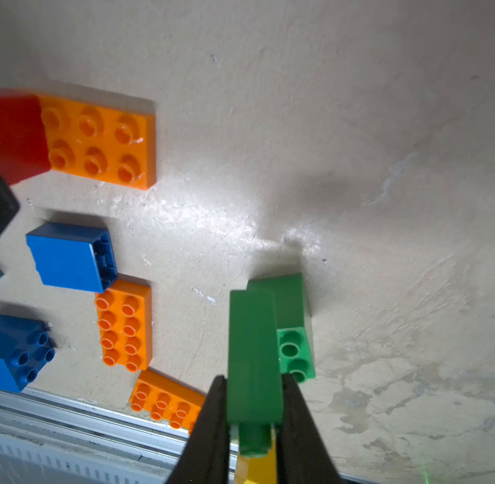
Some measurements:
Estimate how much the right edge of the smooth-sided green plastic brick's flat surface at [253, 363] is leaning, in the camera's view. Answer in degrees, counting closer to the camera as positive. -1
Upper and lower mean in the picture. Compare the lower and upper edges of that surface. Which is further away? Upper
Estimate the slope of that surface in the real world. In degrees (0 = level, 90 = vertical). 65°
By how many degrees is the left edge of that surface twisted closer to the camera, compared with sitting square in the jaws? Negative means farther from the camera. 1
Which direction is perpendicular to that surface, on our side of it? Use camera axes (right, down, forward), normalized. x=0.01, y=-0.60, z=-0.80
